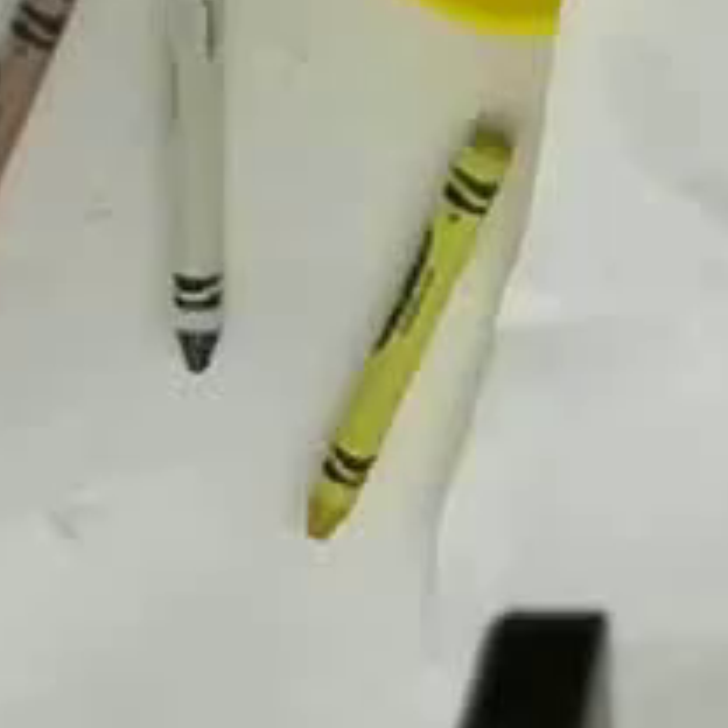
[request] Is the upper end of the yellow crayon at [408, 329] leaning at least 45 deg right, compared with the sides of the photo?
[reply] no
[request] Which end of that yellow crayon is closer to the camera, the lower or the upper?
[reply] upper
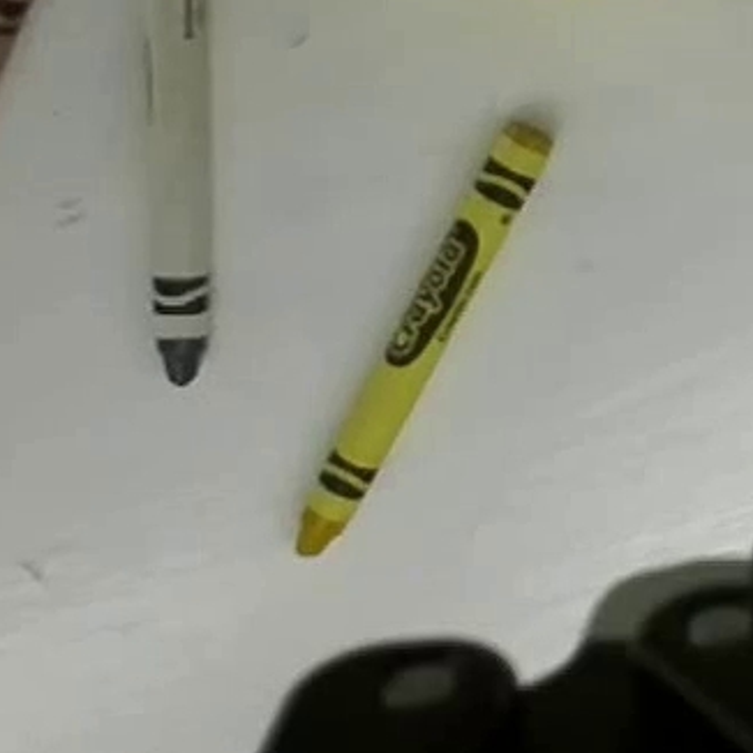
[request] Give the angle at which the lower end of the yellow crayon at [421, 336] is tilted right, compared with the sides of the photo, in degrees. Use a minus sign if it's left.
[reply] -28
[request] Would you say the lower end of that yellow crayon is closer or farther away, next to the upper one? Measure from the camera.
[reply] farther away
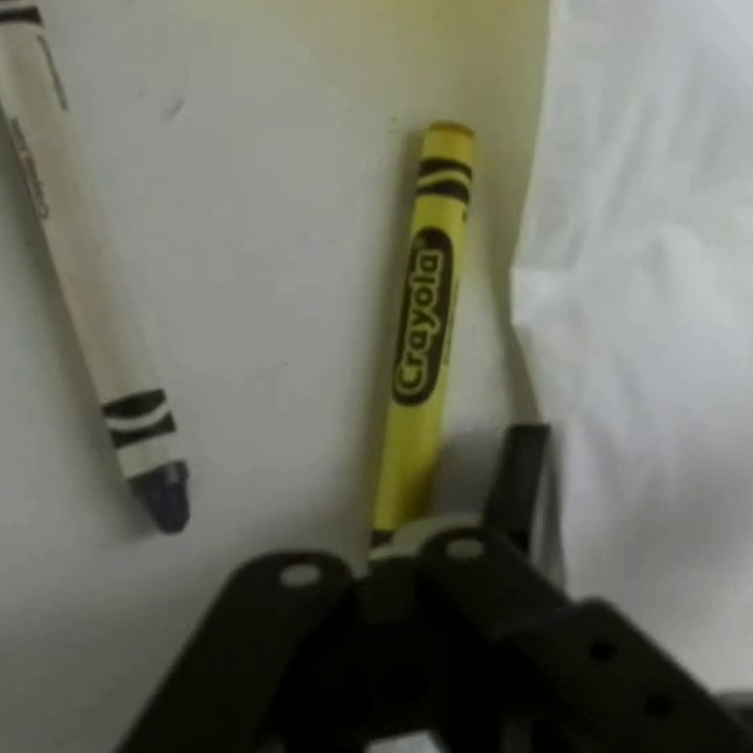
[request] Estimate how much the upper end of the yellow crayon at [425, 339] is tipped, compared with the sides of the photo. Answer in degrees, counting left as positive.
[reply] -8
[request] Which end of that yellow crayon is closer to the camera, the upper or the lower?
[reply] lower
